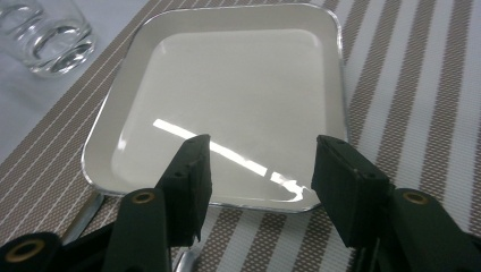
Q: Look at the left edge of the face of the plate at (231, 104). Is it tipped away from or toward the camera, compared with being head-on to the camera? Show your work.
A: Normal (right, down, forward): [-0.14, -0.45, -0.88]
Result: away from the camera
